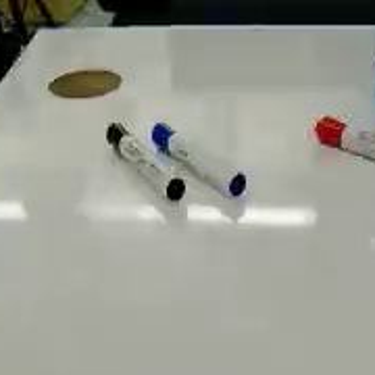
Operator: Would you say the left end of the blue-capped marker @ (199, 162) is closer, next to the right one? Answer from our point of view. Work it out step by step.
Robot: Ends: left (151, 132); right (244, 190)
Axis, right to left (right, down, forward): (-0.57, -0.32, 0.75)
Result: No.
